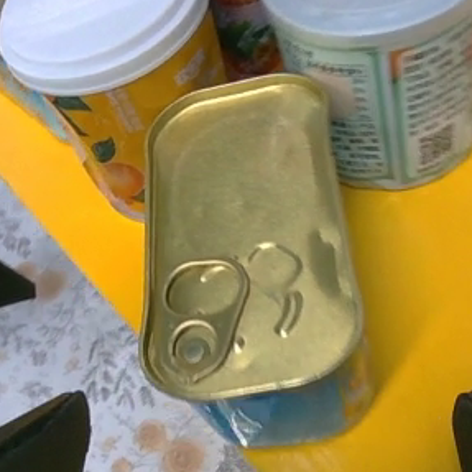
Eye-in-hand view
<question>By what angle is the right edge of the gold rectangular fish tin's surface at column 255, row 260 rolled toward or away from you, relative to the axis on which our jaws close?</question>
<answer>11 degrees toward me</answer>
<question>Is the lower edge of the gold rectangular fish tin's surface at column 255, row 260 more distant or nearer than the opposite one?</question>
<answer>Nearer</answer>
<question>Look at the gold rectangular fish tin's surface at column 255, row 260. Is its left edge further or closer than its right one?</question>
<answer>Further</answer>
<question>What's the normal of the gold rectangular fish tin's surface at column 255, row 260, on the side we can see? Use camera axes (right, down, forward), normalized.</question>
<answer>x=-0.25, y=-0.53, z=-0.81</answer>
